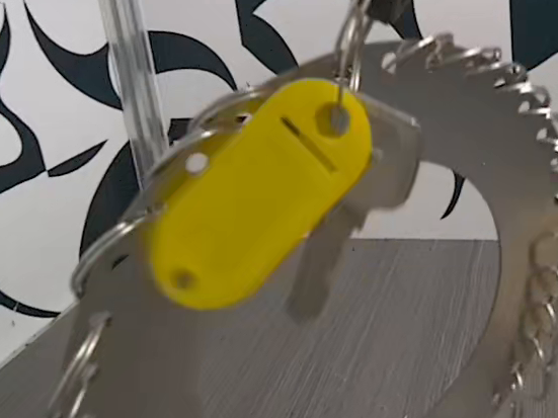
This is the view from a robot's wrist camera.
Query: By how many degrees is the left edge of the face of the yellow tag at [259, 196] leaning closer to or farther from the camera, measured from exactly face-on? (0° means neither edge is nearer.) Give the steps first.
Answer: Normal (right, down, forward): [-0.04, 0.21, -0.98]
Result: 4° farther.
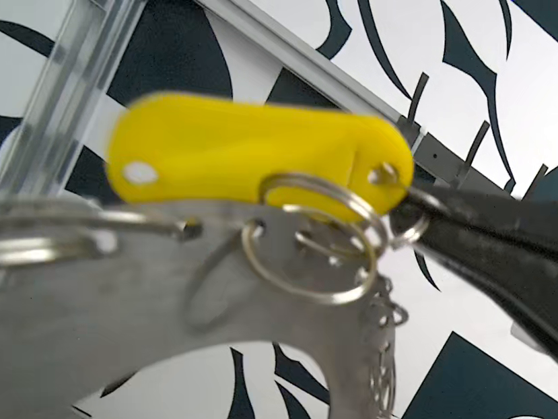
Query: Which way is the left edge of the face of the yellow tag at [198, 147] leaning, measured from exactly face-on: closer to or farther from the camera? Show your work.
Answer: Normal (right, down, forward): [-0.27, -0.07, -0.96]
Result: Farther.
